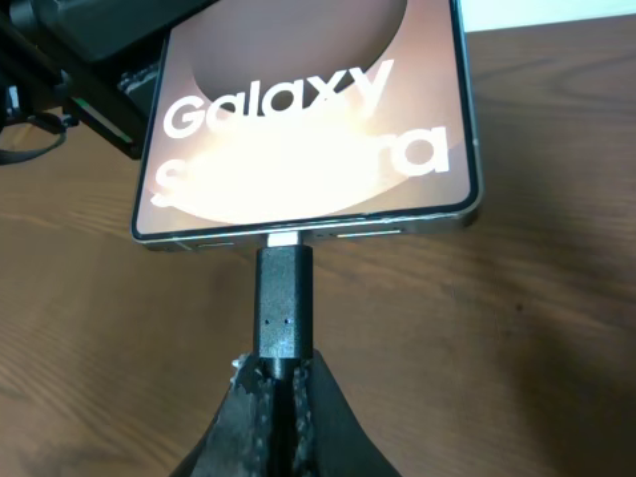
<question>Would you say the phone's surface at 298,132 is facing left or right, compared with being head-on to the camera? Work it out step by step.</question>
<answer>Normal (right, down, forward): x=-0.27, y=-0.33, z=-0.90
Result: Left.</answer>
